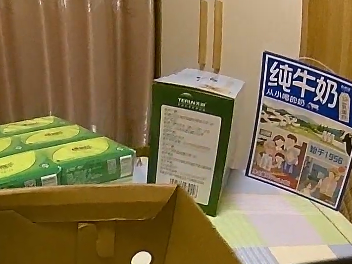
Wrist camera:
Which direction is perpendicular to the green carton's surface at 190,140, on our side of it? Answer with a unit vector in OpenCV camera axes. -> (-0.23, 0.24, -0.94)
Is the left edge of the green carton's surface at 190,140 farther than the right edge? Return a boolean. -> true
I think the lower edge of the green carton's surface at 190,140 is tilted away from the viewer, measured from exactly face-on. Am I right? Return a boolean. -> true
